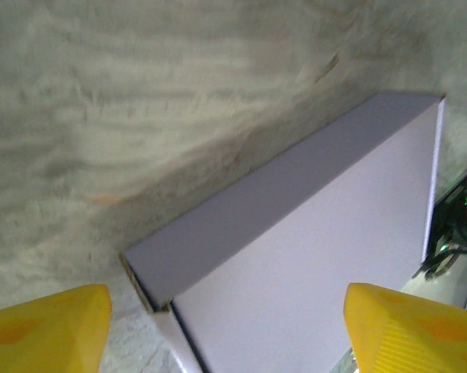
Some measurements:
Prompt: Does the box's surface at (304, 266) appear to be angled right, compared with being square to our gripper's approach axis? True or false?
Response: True

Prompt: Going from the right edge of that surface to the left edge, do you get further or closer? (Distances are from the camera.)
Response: Closer

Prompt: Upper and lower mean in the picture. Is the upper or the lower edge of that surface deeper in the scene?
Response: The lower edge

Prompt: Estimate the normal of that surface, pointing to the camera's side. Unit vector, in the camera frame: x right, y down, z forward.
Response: (0.60, 0.26, -0.75)

